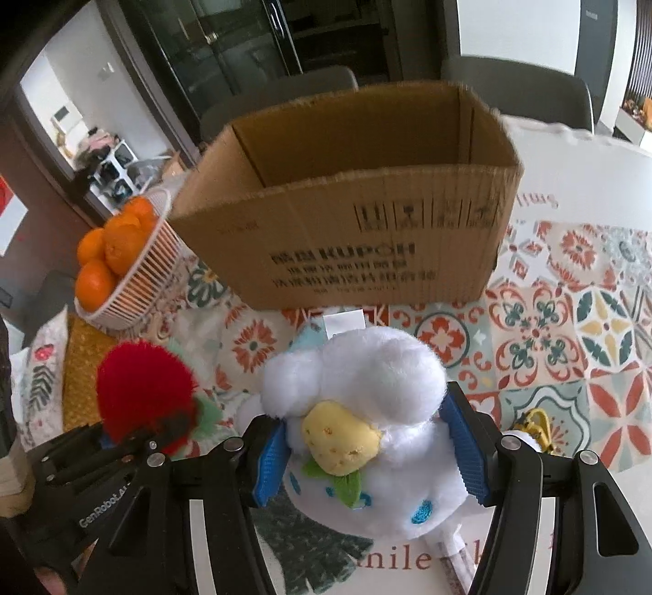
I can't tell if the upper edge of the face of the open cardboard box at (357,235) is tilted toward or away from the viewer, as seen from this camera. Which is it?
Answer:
Toward the viewer.
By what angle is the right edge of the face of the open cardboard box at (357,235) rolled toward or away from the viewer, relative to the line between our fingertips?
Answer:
Toward the viewer by 2 degrees.
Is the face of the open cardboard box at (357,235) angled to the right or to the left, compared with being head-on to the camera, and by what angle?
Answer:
To the left by 5 degrees.
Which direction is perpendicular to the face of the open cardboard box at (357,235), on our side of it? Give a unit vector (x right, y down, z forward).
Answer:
x=-0.11, y=0.88, z=-0.46
